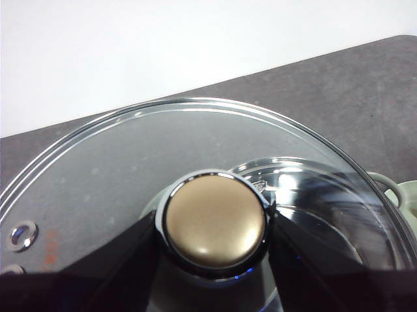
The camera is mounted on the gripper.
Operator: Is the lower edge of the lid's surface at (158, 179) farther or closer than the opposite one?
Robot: closer
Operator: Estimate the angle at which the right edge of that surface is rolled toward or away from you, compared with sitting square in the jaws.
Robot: 2° away from me
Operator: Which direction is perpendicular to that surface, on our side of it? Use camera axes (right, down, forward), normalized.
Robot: (0.01, -0.56, -0.83)
